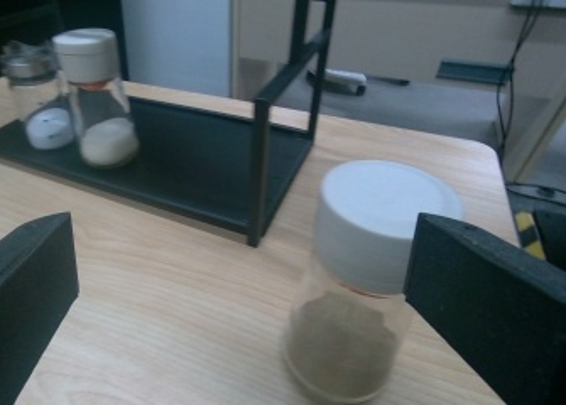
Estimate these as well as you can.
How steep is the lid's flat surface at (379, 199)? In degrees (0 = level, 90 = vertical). 3 deg
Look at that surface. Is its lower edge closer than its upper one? yes
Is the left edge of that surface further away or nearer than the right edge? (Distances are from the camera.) nearer
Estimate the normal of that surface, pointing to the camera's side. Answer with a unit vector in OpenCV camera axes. (0.12, -0.77, -0.63)
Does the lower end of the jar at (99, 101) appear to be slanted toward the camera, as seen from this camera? no
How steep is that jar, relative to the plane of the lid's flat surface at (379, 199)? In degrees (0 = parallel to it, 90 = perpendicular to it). 83 deg
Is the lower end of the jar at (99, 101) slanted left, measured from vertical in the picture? no
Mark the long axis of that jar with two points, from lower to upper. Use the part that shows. (117, 166) and (79, 29)
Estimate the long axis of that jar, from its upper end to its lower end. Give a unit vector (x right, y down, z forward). (-0.01, 0.81, 0.58)
